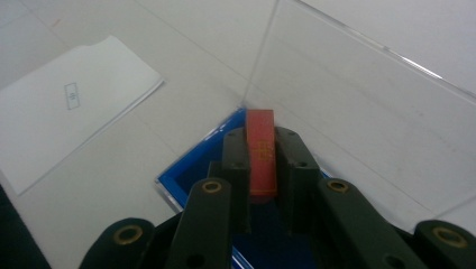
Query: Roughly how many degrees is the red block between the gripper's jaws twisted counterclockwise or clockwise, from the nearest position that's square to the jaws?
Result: Counterclockwise by 1 degree.
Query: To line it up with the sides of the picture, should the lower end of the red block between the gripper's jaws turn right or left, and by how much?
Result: Turn it left by 3 degrees.
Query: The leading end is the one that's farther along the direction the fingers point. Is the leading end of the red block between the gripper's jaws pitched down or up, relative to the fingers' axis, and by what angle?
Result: Up by 48 degrees.
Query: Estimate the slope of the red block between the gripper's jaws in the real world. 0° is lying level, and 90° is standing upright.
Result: 3 degrees.
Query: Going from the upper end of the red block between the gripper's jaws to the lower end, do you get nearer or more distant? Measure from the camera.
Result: Nearer.
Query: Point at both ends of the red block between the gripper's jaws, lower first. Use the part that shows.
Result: [264, 203] and [258, 108]
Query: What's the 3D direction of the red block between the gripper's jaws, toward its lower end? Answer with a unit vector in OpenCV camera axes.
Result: (0.02, 0.91, -0.41)
